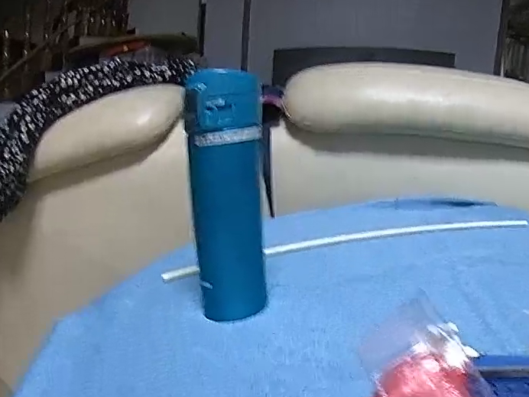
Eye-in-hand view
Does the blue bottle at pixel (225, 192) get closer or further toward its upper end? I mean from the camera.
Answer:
closer
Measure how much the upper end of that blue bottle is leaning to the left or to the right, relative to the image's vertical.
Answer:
3° left
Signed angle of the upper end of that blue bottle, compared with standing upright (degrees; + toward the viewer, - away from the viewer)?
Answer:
2
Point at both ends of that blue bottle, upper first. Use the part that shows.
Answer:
(223, 66) and (237, 319)
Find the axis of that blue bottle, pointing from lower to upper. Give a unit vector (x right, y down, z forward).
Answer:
(-0.06, -0.97, -0.25)
